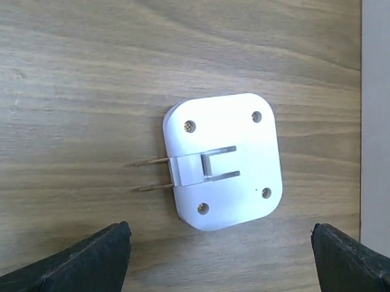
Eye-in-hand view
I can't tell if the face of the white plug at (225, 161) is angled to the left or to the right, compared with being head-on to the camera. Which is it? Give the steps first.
Normal (right, down, forward): (0.31, 0.00, -0.95)
Result: right
